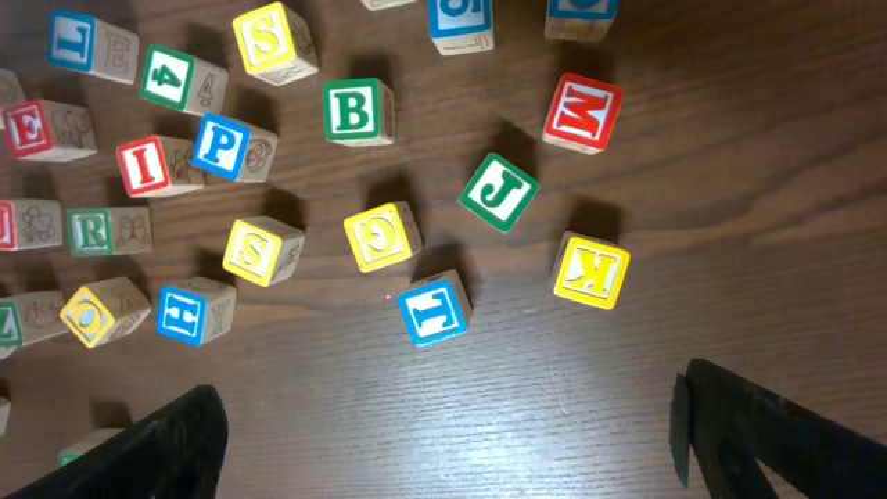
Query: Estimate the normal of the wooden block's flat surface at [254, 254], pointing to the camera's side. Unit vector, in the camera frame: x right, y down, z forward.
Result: x=-0.16, y=0.14, z=-0.98
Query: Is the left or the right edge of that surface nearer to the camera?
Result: Right
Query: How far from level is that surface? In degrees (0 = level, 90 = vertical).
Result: 1 deg
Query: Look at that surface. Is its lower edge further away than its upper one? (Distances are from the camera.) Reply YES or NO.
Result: YES
